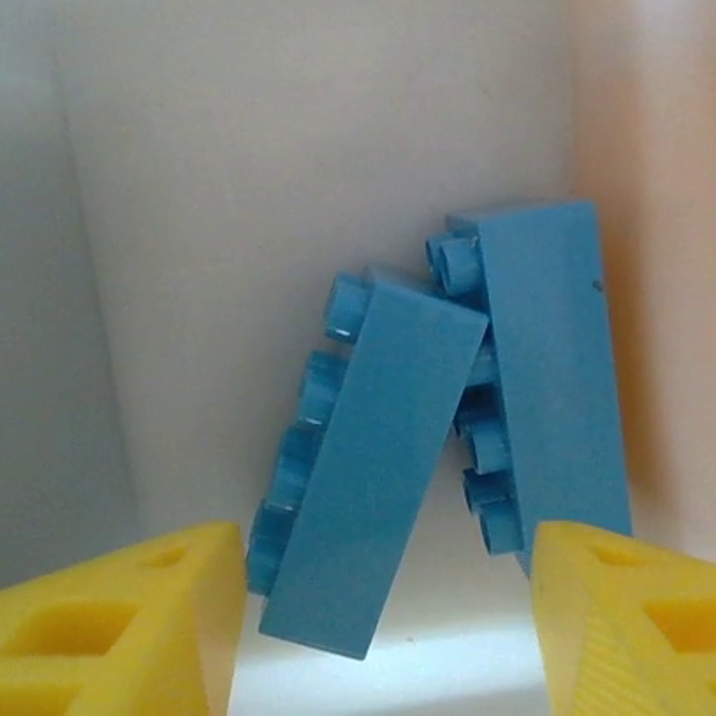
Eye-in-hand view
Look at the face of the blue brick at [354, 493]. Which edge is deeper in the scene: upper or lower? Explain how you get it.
Normal (right, down, forward): x=0.00, y=0.26, z=-0.96
Result: the lower edge
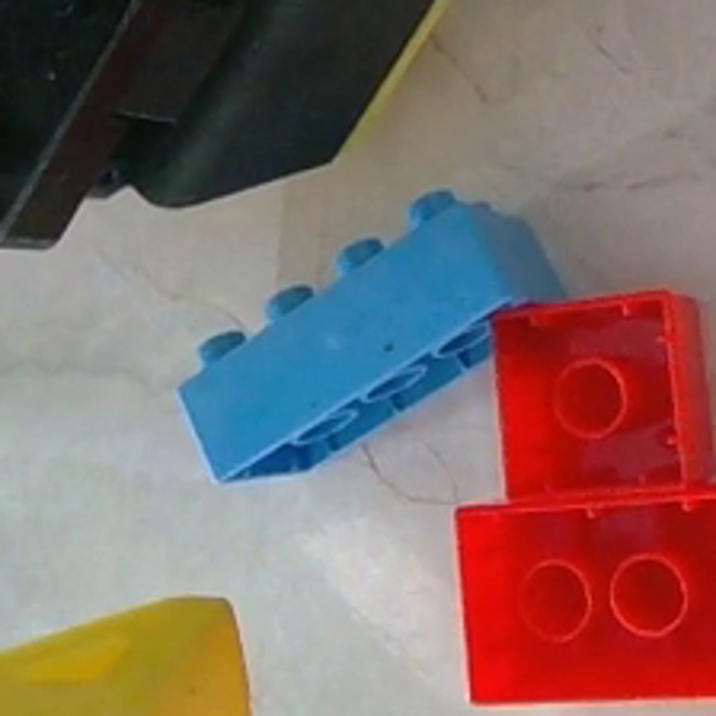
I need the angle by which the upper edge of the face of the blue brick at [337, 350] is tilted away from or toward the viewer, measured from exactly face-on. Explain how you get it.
Normal (right, down, forward): x=-0.49, y=-0.03, z=-0.87
Result: away from the viewer by 2 deg
